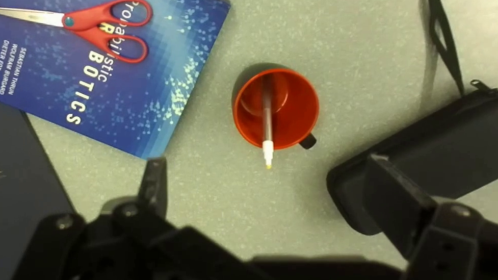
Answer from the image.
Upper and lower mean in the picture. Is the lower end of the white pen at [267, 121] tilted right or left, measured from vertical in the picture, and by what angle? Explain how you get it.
Ends: lower [268, 169]; upper [266, 74]
Result: right by 1°

